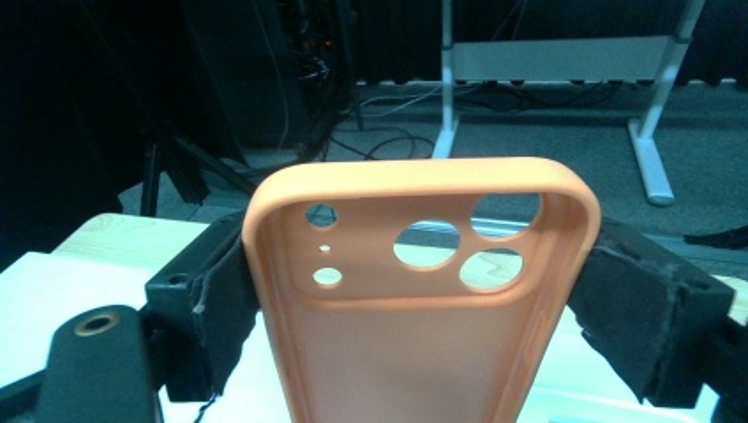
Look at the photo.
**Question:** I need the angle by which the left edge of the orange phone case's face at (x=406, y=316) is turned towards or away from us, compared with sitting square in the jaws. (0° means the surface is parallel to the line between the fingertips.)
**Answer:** 0°.

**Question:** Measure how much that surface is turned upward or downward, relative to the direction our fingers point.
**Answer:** 10° downward.

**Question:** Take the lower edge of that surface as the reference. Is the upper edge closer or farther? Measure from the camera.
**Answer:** Closer.

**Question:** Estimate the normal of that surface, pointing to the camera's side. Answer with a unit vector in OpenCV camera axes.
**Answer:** (0.00, 0.47, -0.89)

